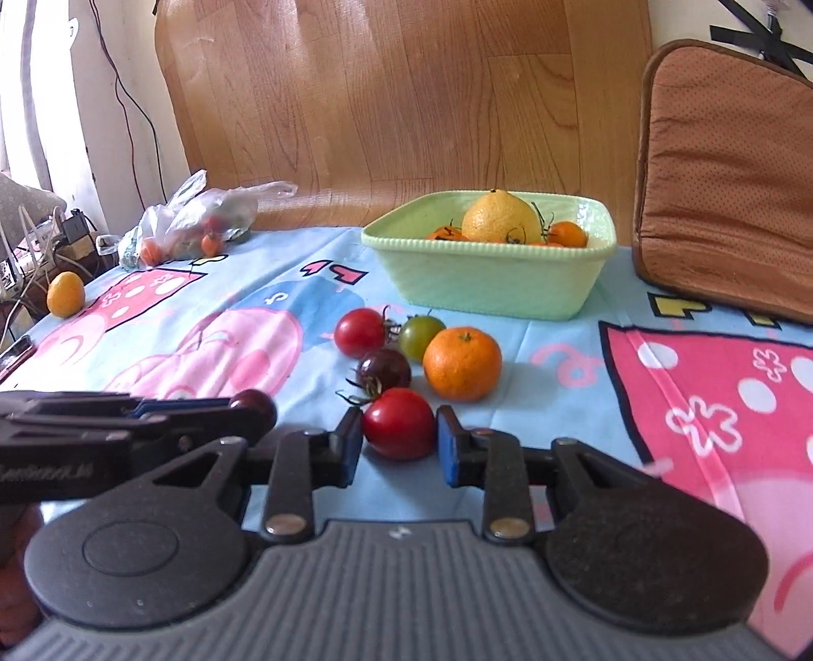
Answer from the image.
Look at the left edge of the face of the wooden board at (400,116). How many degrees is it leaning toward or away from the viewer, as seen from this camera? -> 26° away from the viewer
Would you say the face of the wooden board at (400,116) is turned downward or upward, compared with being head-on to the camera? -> downward
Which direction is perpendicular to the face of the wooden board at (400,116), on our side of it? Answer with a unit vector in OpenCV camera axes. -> x=-0.42, y=0.58, z=-0.69
